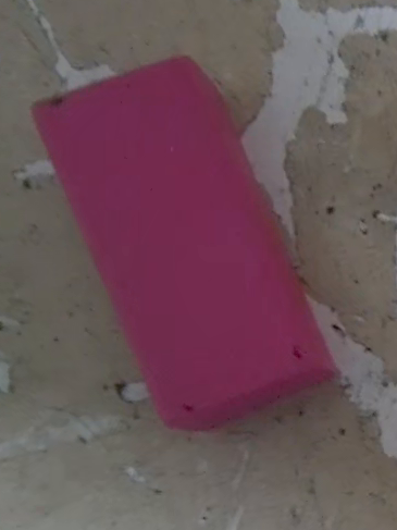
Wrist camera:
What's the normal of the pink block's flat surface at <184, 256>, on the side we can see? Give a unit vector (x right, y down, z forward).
(-0.40, -0.22, -0.89)
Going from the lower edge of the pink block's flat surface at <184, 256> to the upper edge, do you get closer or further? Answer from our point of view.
Further.
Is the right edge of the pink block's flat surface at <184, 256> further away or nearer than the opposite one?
Nearer.
